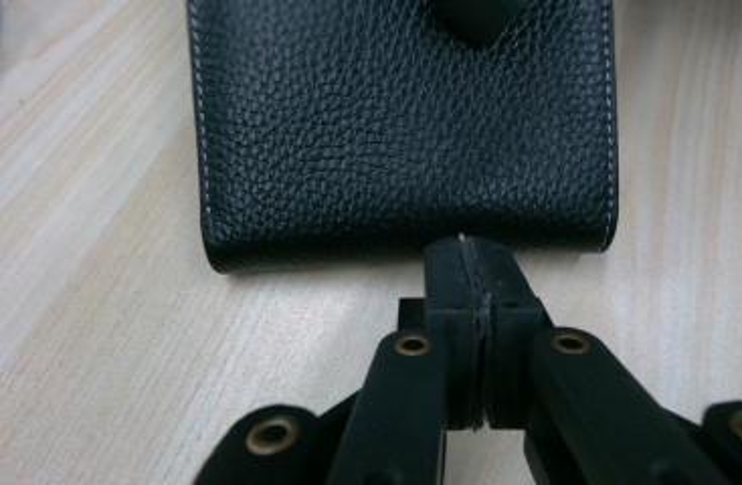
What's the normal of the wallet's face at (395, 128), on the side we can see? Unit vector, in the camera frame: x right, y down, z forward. (-0.11, 0.00, -0.99)
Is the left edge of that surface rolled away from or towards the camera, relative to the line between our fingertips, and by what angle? 1 degree towards.
